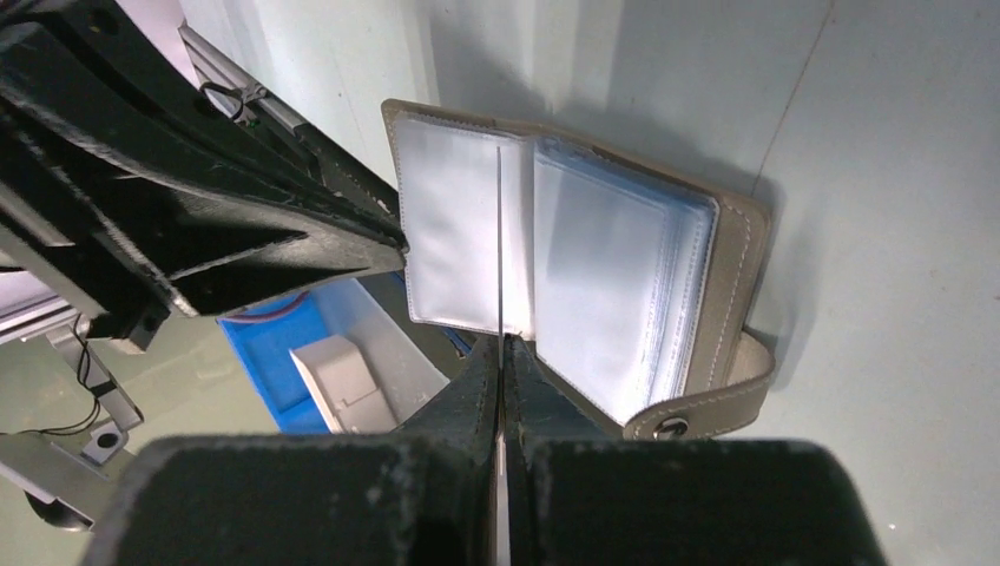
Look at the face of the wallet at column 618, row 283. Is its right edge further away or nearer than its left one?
Nearer.
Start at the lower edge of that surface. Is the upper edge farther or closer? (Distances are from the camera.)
Closer.
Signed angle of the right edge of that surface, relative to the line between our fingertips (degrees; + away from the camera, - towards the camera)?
-44
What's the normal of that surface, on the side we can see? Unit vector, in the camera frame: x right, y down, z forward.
x=-0.71, y=0.42, z=-0.57
